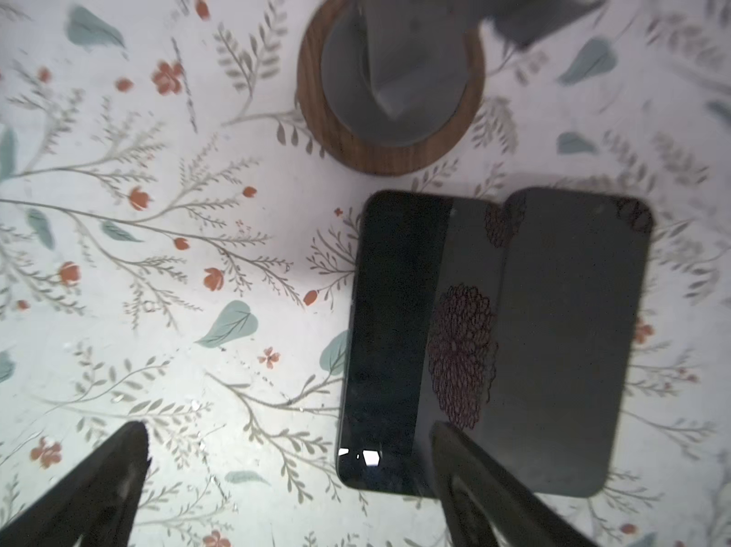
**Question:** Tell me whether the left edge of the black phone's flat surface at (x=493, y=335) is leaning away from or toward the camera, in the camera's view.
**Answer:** toward

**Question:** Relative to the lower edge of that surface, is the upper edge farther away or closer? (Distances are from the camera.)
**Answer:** closer

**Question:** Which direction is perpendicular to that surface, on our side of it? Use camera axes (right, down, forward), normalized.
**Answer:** (0.22, 0.08, -0.97)

